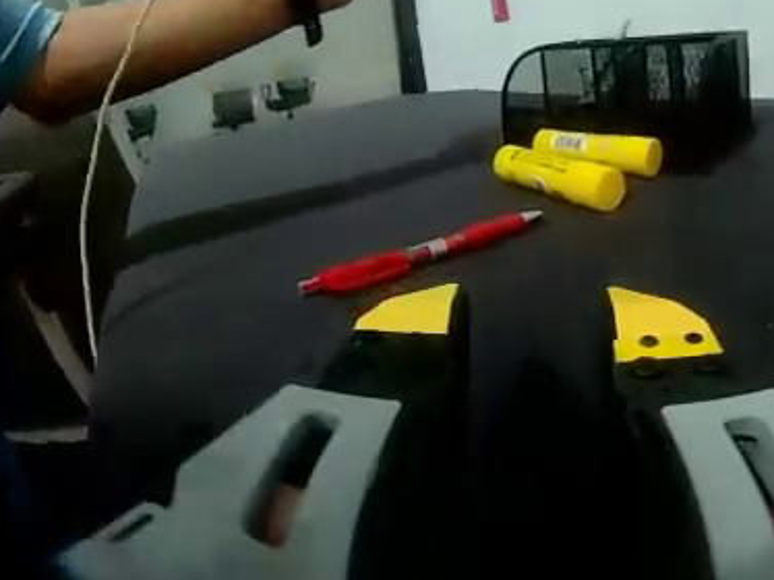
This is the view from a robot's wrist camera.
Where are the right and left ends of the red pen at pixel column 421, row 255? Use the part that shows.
column 541, row 212 and column 299, row 291
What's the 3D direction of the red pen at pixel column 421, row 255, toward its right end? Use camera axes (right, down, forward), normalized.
[0.93, -0.33, 0.15]
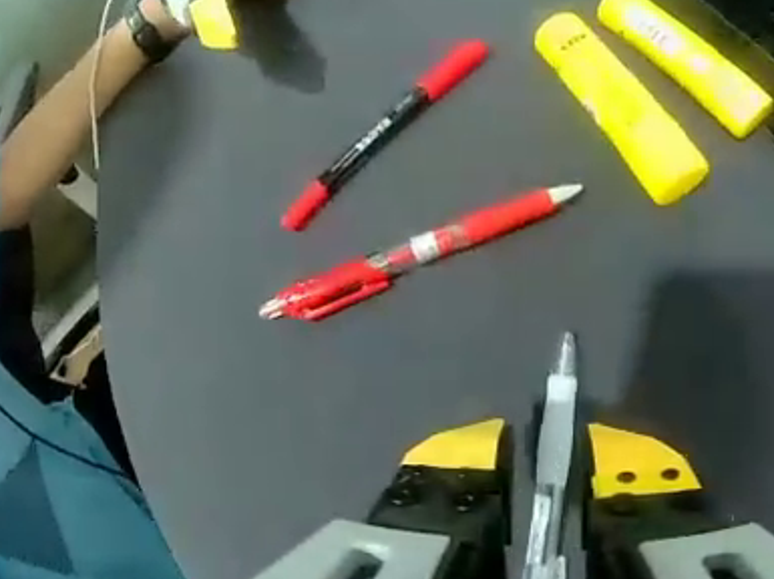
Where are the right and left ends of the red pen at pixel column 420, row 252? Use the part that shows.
column 581, row 185 and column 263, row 321
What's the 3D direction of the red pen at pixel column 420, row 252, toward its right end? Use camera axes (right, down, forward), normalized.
[0.91, -0.39, -0.17]
